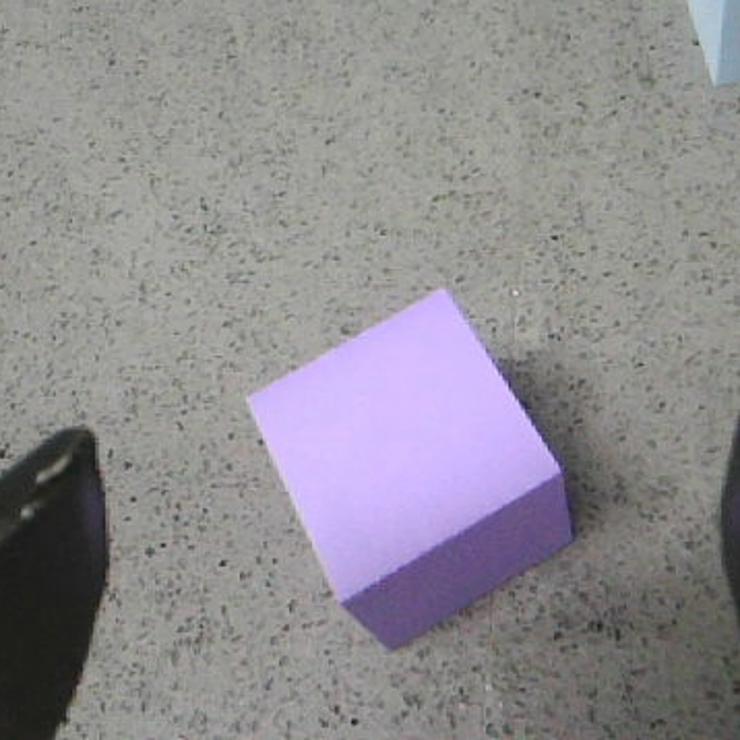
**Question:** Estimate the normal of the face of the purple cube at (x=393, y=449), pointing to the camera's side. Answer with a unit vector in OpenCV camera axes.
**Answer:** (-0.20, -0.39, -0.90)

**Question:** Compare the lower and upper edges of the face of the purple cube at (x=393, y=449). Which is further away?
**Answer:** upper

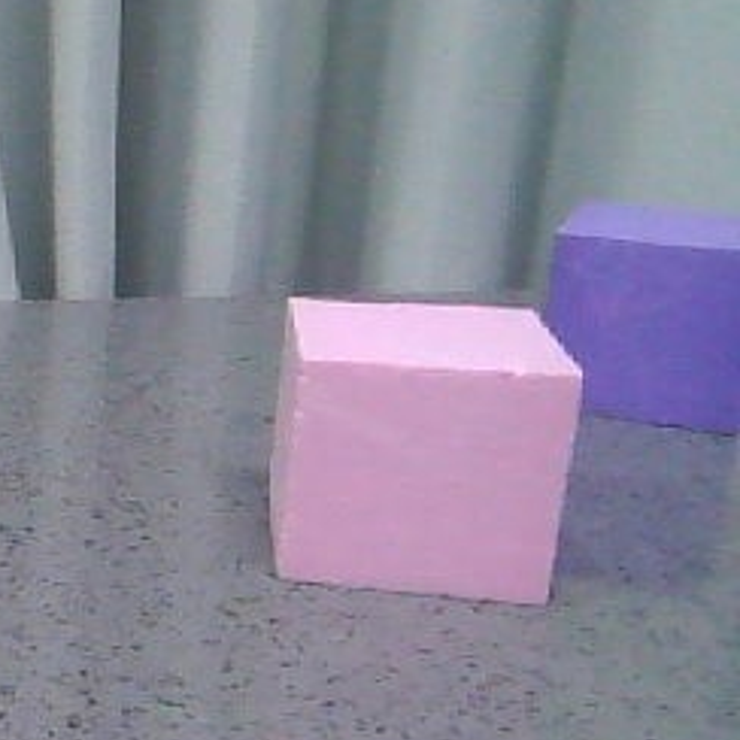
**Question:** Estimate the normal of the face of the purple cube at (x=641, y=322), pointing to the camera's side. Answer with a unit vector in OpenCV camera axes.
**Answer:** (-0.24, 0.26, -0.94)

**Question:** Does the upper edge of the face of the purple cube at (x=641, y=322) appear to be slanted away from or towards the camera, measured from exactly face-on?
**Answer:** towards

